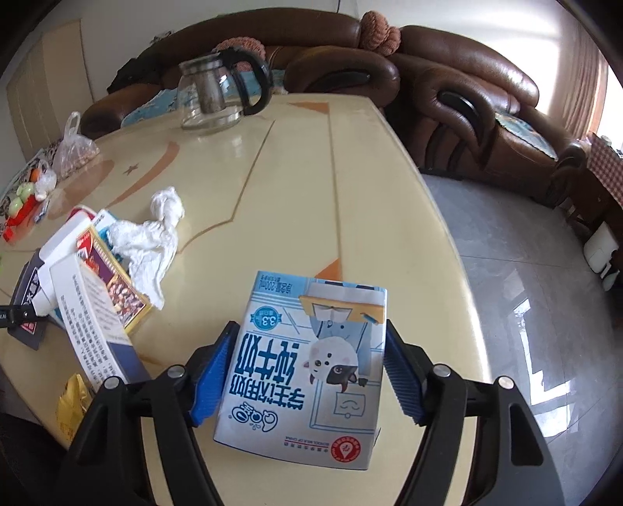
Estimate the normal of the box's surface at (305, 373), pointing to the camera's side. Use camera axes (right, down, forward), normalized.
x=-0.04, y=-0.62, z=-0.79
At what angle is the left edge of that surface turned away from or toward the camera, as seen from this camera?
4 degrees away from the camera
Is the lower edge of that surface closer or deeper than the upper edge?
closer
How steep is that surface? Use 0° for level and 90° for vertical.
3 degrees
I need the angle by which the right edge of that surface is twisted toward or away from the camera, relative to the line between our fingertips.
3 degrees toward the camera
